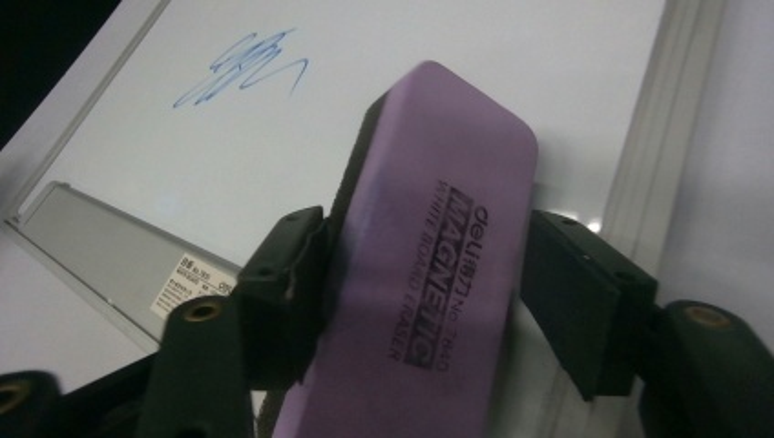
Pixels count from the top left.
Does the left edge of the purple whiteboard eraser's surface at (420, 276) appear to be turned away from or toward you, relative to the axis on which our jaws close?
Toward
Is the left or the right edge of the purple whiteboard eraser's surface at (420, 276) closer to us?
Left
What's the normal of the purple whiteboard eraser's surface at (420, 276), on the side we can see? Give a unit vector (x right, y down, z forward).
(0.36, -0.17, -0.92)
